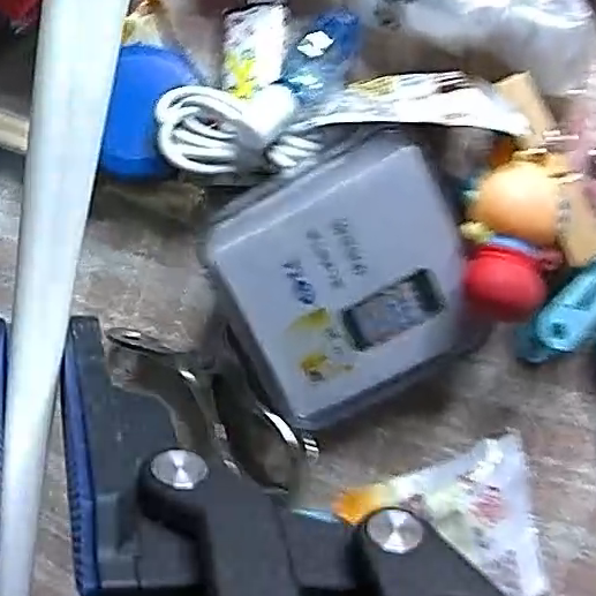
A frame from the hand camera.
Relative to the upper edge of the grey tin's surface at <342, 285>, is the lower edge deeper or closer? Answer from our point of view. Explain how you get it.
Normal (right, down, forward): x=0.00, y=0.33, z=-0.94
Result: Deeper
